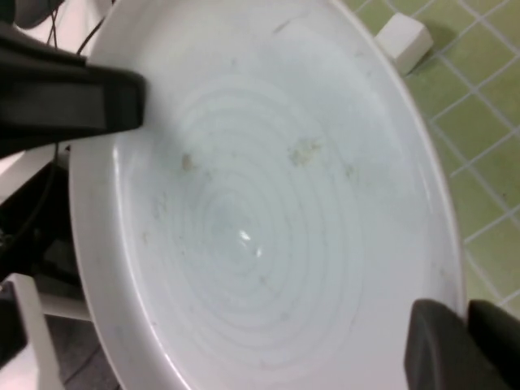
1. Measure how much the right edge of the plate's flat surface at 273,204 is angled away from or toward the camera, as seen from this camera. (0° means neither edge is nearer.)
43° toward
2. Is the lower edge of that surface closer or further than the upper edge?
further
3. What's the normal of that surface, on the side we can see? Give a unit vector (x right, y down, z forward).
[-0.69, 0.11, -0.71]
